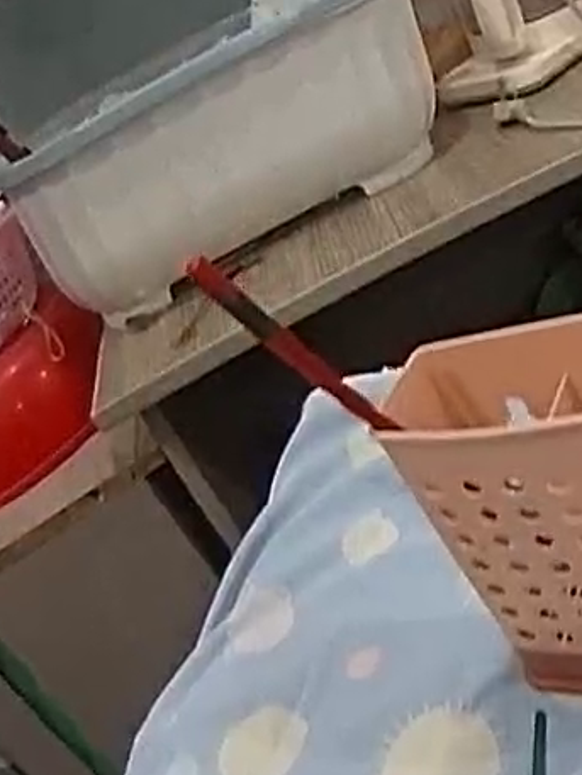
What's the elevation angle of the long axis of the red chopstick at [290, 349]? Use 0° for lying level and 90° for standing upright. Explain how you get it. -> Ends: left [190, 261]; right [394, 434]
Axis, right to left (right, down, forward): (-0.73, -0.55, -0.40)
Up: (-0.50, -0.77, -0.39)
Result: 72°
